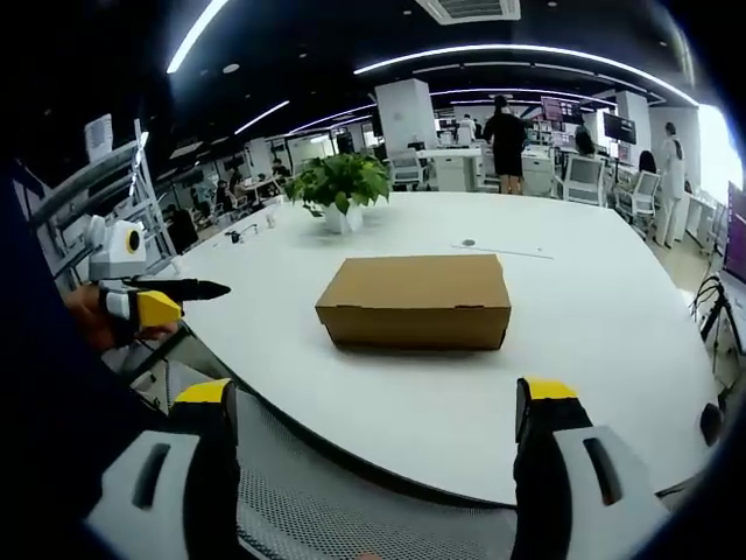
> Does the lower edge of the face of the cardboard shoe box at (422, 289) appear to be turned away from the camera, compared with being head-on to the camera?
no
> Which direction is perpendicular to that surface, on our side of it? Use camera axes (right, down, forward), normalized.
[-0.19, -0.83, -0.53]
